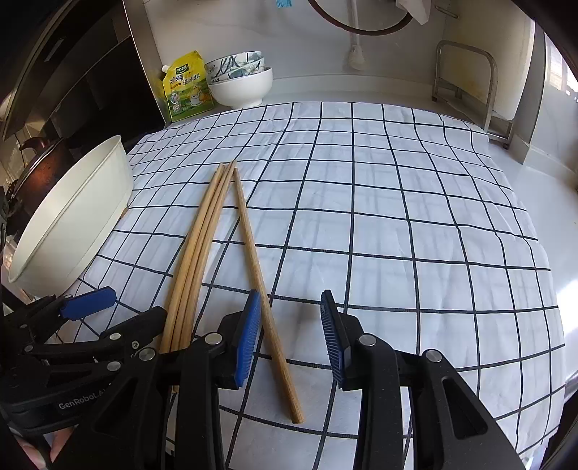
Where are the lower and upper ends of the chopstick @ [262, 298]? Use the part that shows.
[299, 423] and [235, 168]
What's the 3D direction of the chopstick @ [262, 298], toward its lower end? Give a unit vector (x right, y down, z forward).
x=0.27, y=0.73, z=-0.63
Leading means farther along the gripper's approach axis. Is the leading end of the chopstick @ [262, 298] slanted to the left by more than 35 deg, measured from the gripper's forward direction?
no
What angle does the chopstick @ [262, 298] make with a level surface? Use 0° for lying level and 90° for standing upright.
1 deg
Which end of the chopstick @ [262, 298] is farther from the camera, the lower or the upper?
upper
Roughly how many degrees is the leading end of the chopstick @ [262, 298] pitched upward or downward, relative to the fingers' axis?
37 deg up
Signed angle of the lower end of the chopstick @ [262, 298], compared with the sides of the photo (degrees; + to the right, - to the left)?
14
